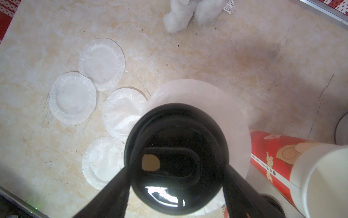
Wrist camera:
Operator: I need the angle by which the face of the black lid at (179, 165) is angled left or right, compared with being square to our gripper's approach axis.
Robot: 3° left.
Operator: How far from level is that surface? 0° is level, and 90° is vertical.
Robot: 4°.
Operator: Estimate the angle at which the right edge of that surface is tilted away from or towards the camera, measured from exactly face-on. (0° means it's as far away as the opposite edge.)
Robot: 1° towards.
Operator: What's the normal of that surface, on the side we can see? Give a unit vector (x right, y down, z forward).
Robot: [-0.06, 0.07, -1.00]
